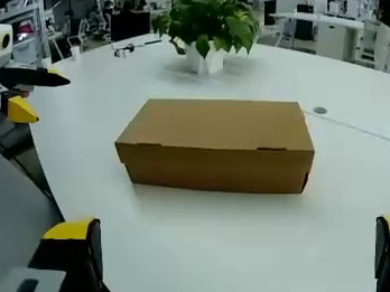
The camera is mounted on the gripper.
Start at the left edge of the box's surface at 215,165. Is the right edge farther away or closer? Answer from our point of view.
closer

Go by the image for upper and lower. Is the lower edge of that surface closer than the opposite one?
nope

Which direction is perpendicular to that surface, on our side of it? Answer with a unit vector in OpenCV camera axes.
[-0.21, 0.63, -0.75]

